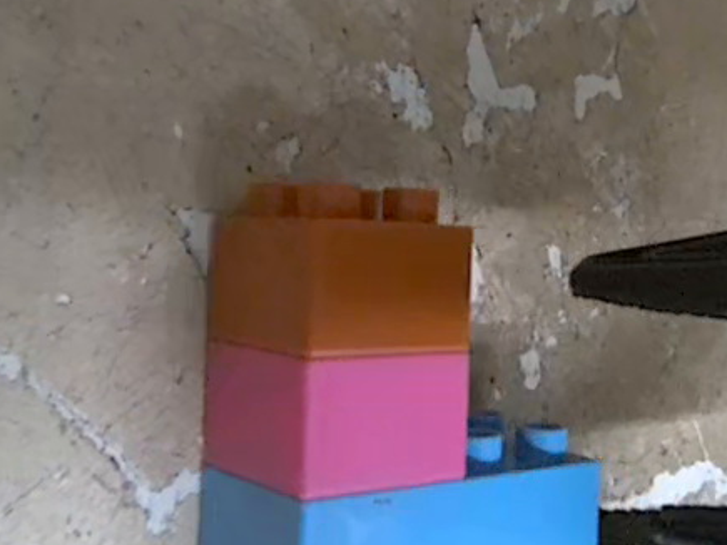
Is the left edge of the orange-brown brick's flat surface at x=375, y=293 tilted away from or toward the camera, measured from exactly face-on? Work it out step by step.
Normal (right, down, forward): (0.53, 0.04, -0.84)
Result: Toward.
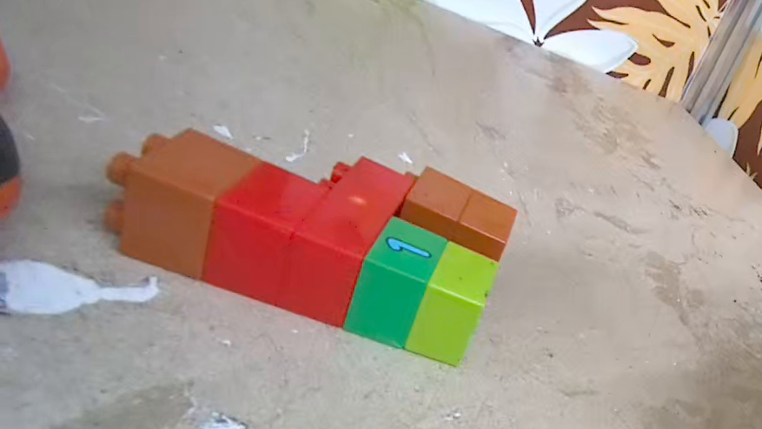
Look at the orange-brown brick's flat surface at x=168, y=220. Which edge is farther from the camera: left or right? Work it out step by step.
Normal (right, down, forward): (-0.30, 0.44, -0.85)
Result: Left.
